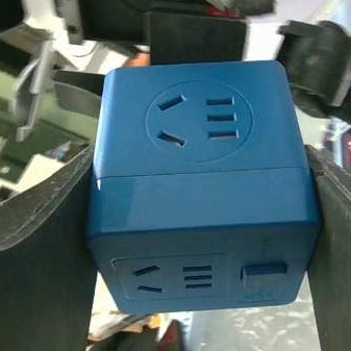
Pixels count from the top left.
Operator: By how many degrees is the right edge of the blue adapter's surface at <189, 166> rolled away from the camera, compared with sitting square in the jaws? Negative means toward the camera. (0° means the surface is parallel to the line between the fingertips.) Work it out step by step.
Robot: Normal (right, down, forward): x=-0.06, y=-0.60, z=-0.80
Line between the fingertips: x=1.00, y=0.01, z=-0.07
Result: -1
